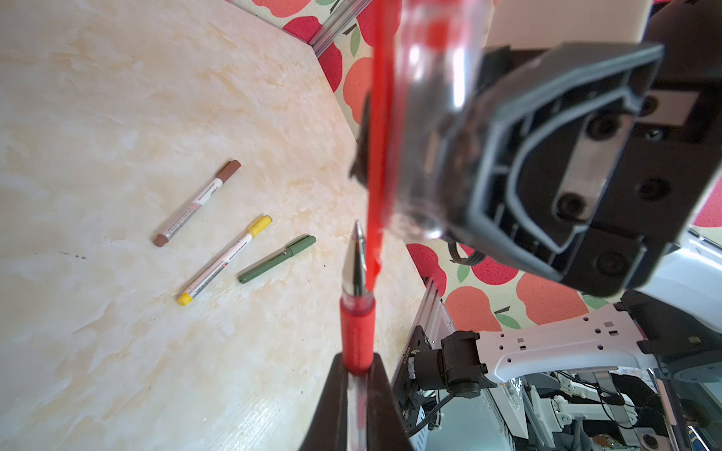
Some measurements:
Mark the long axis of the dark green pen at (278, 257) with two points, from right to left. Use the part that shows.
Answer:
(314, 236) and (239, 281)
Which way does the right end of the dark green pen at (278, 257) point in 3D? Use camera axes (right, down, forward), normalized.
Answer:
x=0.44, y=-0.30, z=0.85
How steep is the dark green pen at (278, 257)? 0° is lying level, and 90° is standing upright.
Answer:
2°
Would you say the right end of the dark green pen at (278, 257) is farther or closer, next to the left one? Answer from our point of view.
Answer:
farther
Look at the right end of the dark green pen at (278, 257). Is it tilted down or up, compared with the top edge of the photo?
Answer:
up
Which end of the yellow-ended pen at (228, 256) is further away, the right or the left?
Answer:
right
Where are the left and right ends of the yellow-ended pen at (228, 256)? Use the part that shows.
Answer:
(179, 304) and (269, 216)
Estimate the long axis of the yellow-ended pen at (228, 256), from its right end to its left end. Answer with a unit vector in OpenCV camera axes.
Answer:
x=-0.27, y=0.54, z=-0.79
